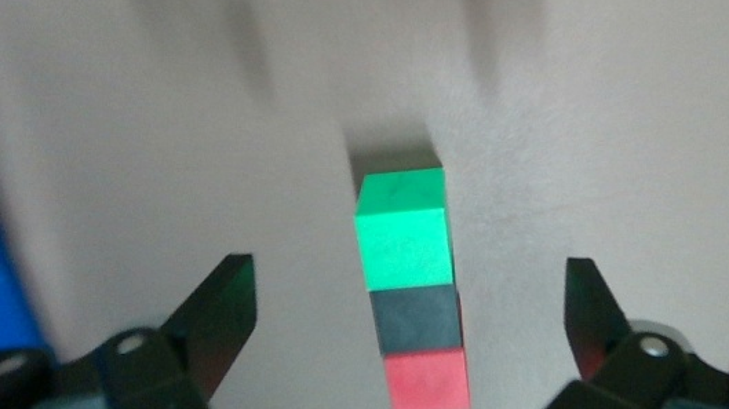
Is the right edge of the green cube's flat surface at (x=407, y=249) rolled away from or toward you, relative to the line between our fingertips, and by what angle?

1 deg away from me

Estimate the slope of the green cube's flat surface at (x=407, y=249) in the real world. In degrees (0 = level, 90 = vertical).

3 deg

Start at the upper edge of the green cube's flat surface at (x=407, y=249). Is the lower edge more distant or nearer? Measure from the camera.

More distant

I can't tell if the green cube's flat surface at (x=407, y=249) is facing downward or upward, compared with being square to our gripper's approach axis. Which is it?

Downward

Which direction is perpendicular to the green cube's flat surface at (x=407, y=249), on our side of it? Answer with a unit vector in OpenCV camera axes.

(-0.12, 0.42, -0.90)

